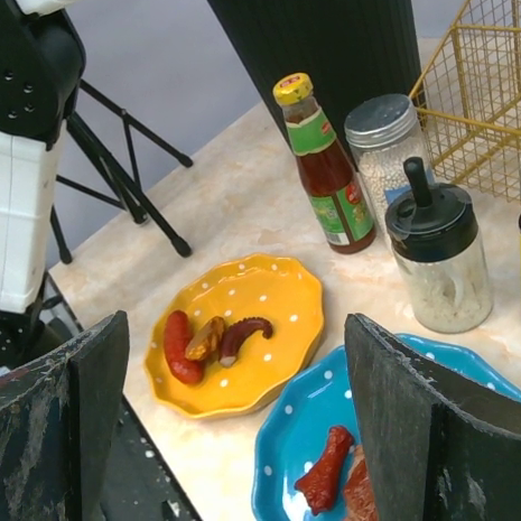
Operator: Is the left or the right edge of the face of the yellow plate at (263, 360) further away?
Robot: left
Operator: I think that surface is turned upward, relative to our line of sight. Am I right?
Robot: yes
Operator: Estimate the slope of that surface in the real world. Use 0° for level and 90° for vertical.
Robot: 0 deg
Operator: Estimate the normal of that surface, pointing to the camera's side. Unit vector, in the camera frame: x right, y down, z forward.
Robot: [-0.40, -0.68, -0.61]
